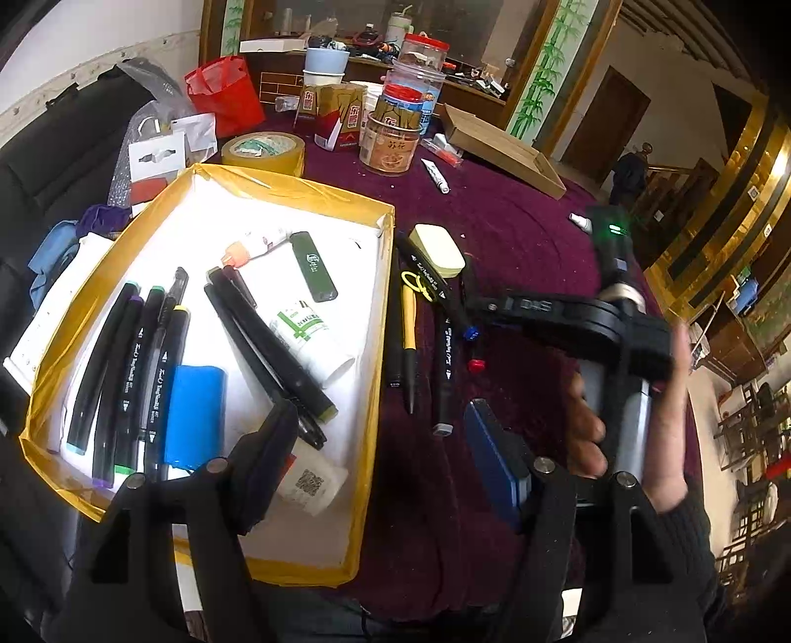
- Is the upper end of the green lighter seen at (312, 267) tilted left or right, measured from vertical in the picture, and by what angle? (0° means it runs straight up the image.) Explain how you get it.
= Ends: upper (297, 231); lower (328, 302)
Result: left by 23 degrees
